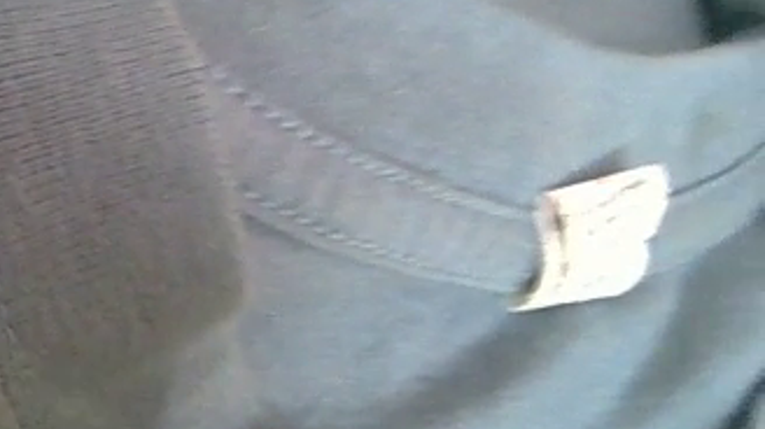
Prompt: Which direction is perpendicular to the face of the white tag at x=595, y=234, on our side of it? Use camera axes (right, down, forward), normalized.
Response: x=0.73, y=0.16, z=-0.66

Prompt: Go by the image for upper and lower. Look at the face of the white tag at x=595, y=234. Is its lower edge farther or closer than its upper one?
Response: Farther.

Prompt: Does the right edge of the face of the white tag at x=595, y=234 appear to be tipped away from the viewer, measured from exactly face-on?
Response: Yes.

